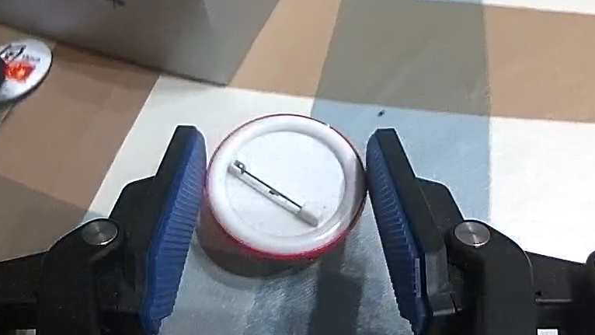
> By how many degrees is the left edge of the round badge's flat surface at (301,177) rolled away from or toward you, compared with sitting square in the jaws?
away from me by 2°
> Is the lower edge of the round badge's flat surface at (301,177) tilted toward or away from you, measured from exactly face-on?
toward me
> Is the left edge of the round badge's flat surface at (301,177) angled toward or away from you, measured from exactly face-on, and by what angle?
away from me by 1°
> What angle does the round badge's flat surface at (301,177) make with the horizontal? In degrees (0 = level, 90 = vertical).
10°
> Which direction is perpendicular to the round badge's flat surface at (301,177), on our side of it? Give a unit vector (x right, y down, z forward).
x=-0.02, y=-0.38, z=-0.92
